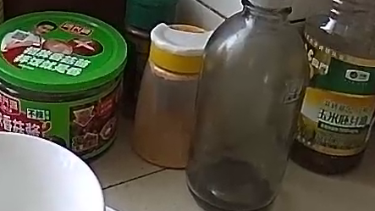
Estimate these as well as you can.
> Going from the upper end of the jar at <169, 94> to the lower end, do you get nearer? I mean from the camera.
Nope
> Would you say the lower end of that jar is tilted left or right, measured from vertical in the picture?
Left
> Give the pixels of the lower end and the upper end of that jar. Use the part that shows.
<155, 165> and <182, 24>
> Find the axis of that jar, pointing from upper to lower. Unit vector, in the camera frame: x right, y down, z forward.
[-0.19, 0.89, 0.42]
